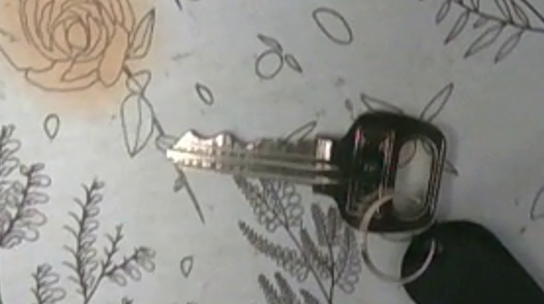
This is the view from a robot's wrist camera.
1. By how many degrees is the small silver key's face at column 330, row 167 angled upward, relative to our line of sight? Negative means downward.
-17
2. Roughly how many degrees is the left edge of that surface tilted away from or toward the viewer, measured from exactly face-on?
3° away from the viewer
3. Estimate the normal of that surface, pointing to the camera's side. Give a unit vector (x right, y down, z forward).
(-0.11, 0.28, -0.95)
